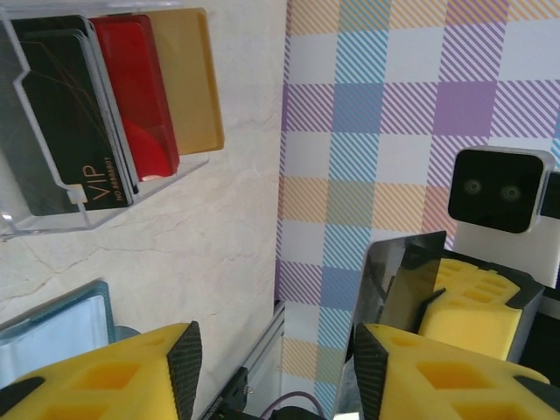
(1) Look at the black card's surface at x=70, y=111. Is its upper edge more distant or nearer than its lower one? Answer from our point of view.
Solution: Nearer.
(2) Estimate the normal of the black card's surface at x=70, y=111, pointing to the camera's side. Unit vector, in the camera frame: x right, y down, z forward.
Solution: [0.16, 0.43, -0.89]
